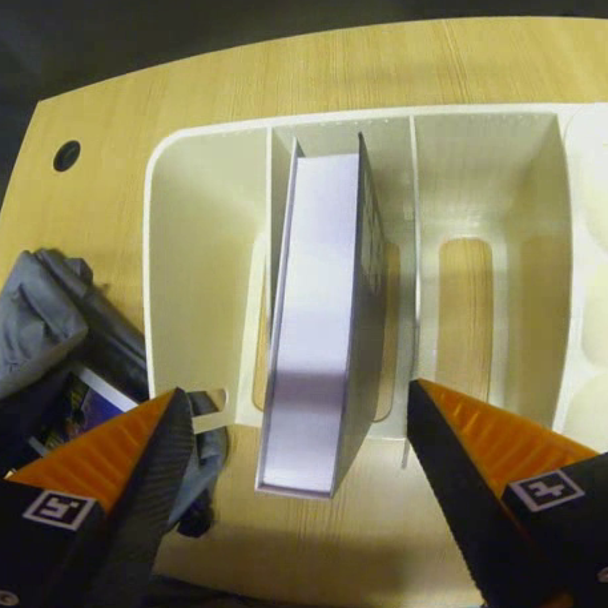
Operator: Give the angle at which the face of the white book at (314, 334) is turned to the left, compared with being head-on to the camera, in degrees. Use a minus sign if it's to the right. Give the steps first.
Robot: Normal (right, down, forward): (-0.22, -0.11, -0.97)
Result: 11
